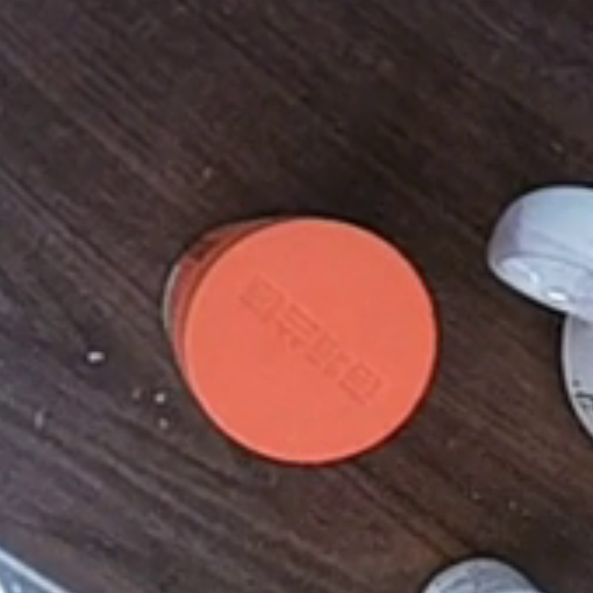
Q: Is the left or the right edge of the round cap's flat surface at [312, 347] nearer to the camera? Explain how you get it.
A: Normal (right, down, forward): x=0.14, y=0.04, z=-0.99
Result: Left
